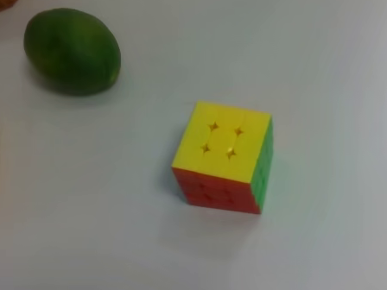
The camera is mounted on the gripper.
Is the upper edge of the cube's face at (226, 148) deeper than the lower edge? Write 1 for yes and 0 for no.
1
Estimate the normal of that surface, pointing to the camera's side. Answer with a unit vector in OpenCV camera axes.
x=-0.15, y=-0.50, z=-0.85
